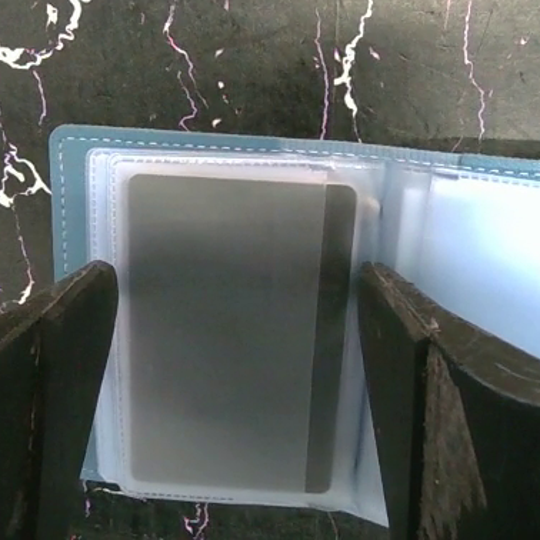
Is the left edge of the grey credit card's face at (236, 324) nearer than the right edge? No
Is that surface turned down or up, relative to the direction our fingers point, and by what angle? Up by 35 degrees
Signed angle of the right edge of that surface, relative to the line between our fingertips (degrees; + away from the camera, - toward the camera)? -6
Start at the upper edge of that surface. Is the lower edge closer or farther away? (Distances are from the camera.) Farther away
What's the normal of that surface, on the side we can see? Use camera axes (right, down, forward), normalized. [-0.08, 0.36, -0.93]
